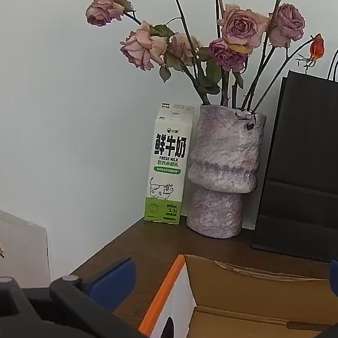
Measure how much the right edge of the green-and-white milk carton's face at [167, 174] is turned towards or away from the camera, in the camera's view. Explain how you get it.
Normal (right, down, forward): [-0.09, 0.16, -0.98]
Result: Towards the camera by 5 degrees.
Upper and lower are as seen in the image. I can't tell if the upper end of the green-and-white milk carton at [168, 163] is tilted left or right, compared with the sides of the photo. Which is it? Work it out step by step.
Ends: upper [178, 104]; lower [160, 222]
Result: Right.
